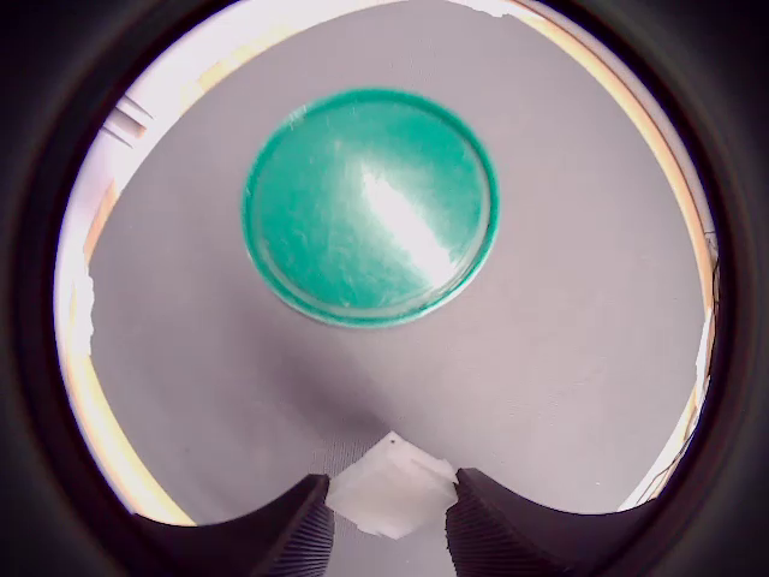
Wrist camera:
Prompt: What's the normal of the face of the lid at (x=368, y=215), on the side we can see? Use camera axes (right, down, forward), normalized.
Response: x=0.02, y=-0.02, z=-1.00

